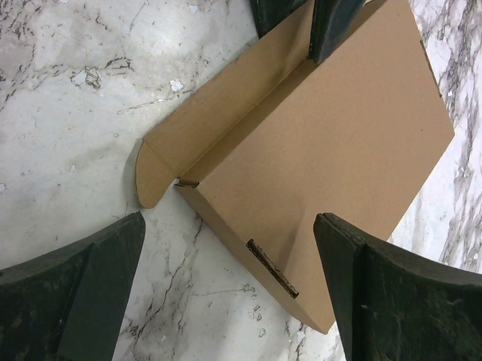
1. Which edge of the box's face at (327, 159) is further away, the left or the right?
The right edge
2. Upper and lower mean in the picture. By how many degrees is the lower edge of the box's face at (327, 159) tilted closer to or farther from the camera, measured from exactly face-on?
1 degree farther from the camera
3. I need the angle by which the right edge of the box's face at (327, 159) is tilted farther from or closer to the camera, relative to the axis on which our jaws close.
29 degrees farther from the camera
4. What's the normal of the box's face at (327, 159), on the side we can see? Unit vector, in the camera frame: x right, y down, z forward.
[0.50, 0.06, -0.87]
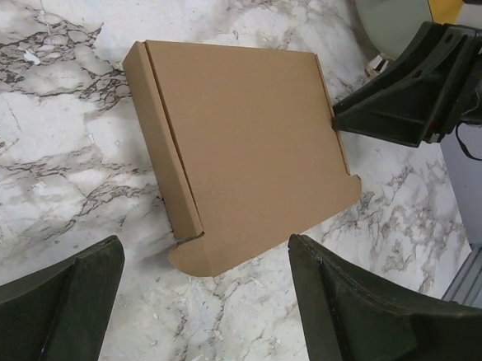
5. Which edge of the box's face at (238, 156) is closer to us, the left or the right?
The left edge
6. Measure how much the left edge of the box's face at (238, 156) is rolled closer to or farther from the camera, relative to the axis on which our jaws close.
36 degrees closer to the camera
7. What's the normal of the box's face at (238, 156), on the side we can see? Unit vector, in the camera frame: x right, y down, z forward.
[0.64, -0.21, -0.74]
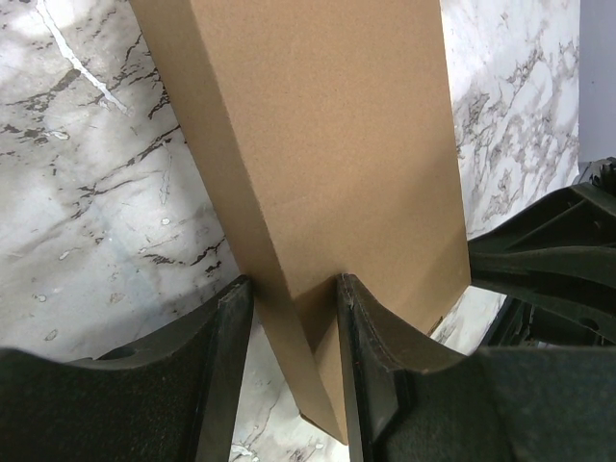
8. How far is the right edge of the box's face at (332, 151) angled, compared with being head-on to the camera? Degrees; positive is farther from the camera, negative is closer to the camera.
47
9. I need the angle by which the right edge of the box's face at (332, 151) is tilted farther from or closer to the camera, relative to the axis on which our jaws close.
43 degrees farther from the camera
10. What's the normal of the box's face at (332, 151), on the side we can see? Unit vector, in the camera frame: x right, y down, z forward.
[0.69, 0.12, -0.72]
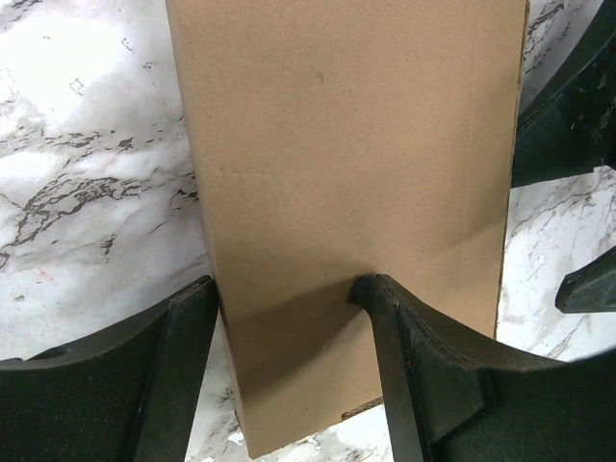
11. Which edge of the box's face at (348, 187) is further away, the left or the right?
The right edge
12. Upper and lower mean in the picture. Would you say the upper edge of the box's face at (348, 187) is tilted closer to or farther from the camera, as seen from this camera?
Closer to the camera
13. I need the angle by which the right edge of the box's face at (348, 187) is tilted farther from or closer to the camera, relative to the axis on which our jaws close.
24 degrees farther from the camera
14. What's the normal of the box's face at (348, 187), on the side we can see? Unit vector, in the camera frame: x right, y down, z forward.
[0.41, 0.26, -0.87]
